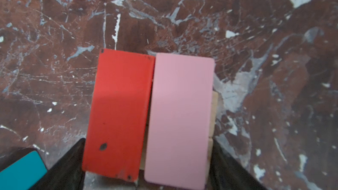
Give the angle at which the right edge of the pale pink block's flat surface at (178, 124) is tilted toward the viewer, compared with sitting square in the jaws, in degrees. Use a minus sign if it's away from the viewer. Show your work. Normal (right, down, forward): (0.08, 0.15, -0.99)
Line between the fingertips: (0.99, -0.02, 0.17)
Result: 5
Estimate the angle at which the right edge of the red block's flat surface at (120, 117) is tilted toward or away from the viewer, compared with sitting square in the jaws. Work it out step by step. Normal (right, down, forward): (0.06, 0.14, -0.99)
Line between the fingertips: (0.99, -0.02, 0.17)
Result: 6° toward
